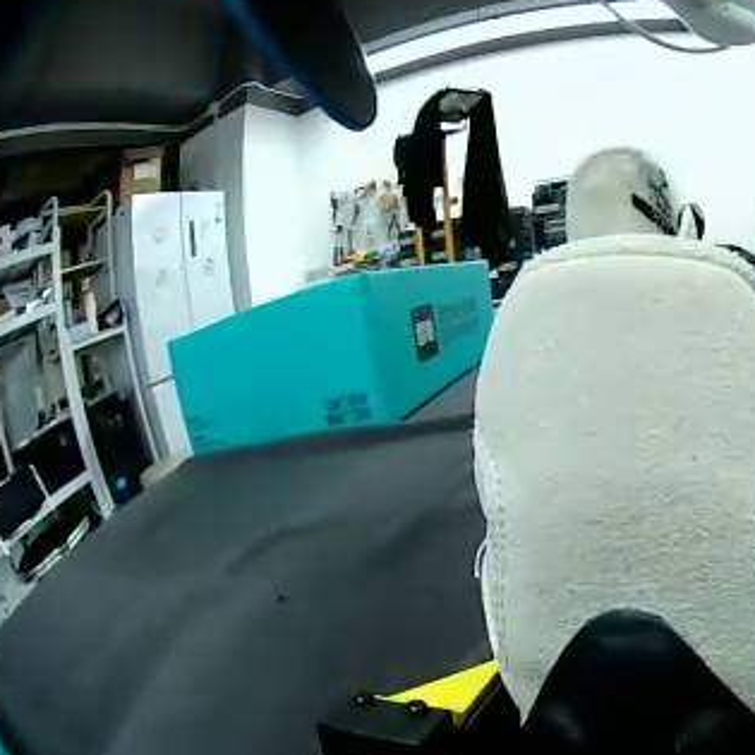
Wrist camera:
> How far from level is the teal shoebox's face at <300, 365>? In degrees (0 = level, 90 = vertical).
90°
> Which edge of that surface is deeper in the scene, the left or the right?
Left
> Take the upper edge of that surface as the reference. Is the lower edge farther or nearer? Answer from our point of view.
Farther
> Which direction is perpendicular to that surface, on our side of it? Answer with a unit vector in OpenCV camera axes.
[-0.47, 0.24, -0.85]
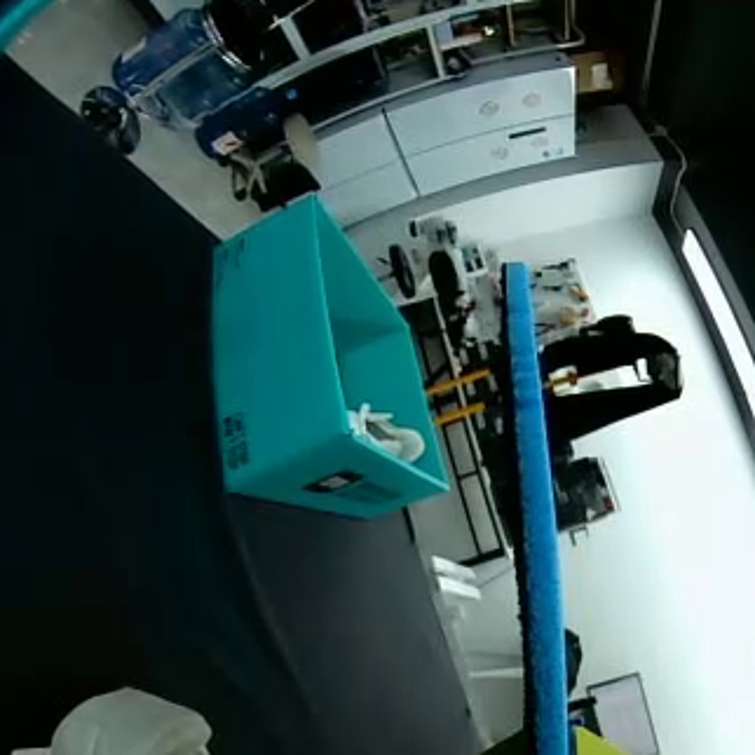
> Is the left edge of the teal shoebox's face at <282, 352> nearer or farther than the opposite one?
Farther
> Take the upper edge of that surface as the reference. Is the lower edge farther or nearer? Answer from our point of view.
Nearer
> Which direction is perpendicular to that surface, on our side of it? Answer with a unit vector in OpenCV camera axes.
[-0.37, -0.34, -0.86]
